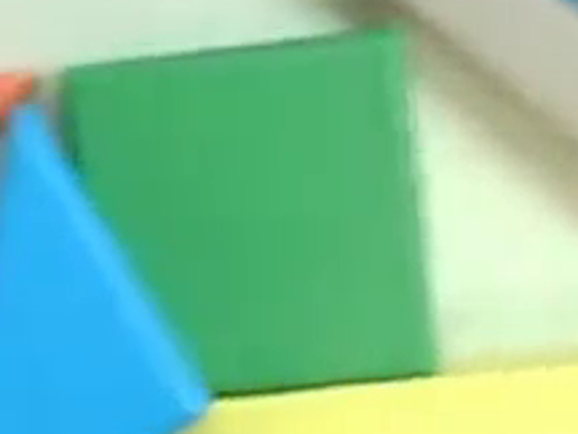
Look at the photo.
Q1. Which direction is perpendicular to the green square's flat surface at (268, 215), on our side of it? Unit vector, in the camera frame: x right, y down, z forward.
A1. x=0.03, y=0.07, z=-1.00

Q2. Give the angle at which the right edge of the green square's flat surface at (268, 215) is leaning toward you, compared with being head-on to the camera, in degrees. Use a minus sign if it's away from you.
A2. -1

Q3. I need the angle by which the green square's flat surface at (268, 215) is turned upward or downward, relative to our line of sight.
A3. 4° down

